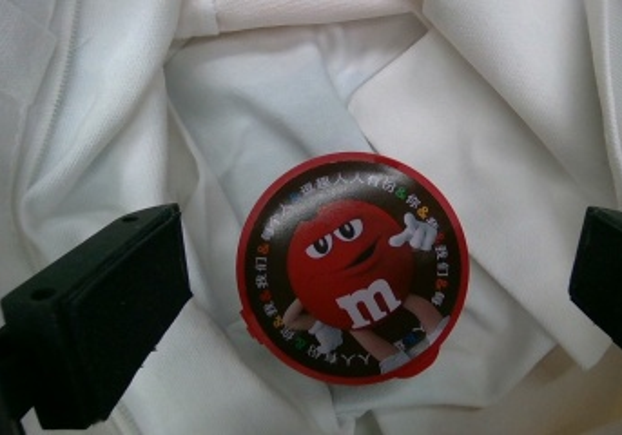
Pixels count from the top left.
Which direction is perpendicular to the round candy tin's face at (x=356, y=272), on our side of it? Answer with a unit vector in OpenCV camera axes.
(-0.12, 0.00, -0.99)
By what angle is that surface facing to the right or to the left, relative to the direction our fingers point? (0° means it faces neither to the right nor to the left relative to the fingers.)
Left by 1 deg
